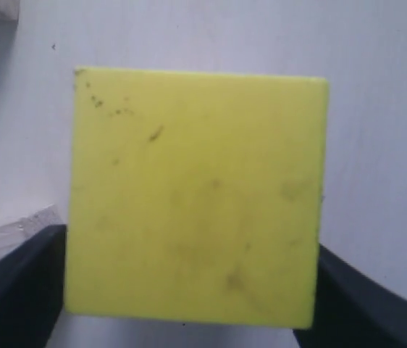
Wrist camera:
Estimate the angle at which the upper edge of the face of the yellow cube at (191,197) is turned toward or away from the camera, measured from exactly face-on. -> 7 deg toward
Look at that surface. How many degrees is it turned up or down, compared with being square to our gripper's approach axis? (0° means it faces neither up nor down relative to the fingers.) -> 20 deg up
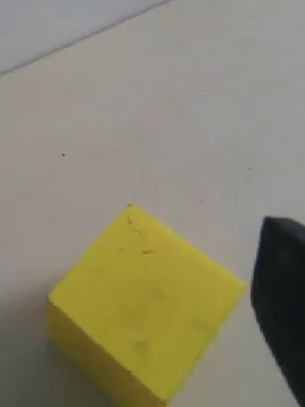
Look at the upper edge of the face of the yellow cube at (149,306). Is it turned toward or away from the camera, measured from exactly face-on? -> away
